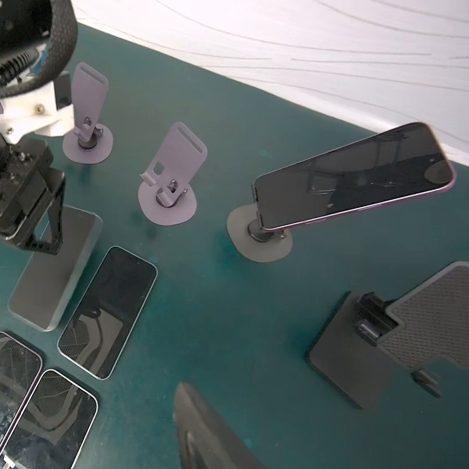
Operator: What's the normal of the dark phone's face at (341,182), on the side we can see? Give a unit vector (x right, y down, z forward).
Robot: [-0.32, -0.37, -0.87]
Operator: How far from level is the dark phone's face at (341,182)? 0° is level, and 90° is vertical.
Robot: 42°.
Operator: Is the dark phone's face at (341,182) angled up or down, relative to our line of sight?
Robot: Up.
